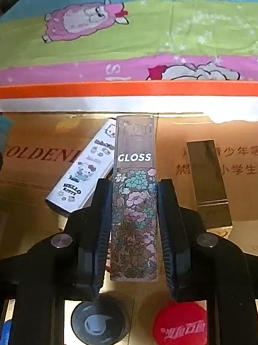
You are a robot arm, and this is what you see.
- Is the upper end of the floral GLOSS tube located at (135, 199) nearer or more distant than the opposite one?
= more distant
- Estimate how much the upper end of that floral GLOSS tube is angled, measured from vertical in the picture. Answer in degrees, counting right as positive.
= -1
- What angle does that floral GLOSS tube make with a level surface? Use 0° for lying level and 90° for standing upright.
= 9°
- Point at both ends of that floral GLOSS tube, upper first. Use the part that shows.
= (134, 115) and (136, 282)
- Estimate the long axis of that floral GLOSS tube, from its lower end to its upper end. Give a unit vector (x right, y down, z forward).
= (0.00, -0.92, 0.39)
